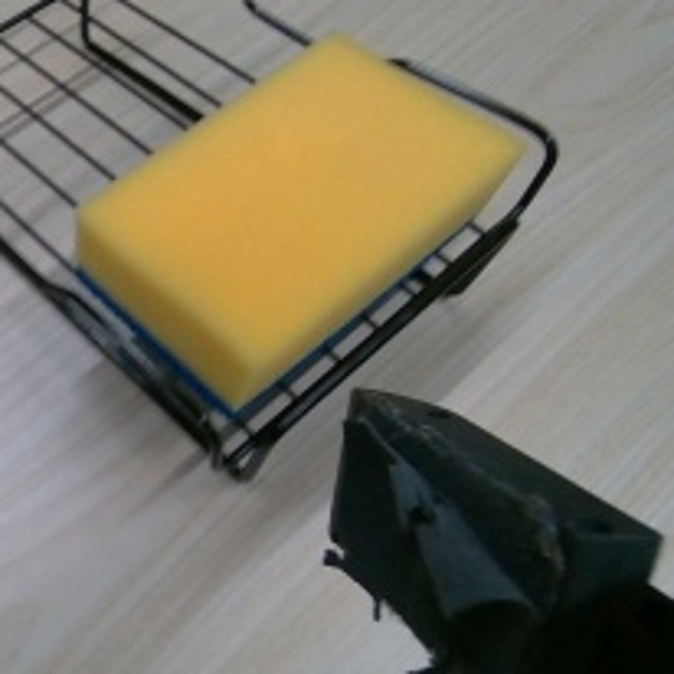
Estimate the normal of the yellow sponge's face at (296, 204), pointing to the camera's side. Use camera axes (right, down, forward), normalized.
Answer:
(0.28, -0.49, -0.82)
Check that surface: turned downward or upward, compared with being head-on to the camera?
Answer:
Upward
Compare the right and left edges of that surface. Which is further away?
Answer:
The right edge
